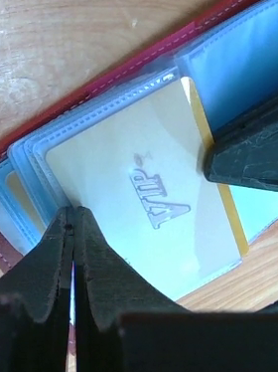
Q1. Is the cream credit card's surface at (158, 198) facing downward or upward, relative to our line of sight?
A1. Down

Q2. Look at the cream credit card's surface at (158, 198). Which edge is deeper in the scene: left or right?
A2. Right

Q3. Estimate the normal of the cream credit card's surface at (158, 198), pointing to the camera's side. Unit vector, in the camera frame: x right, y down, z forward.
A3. (0.41, 0.39, -0.83)

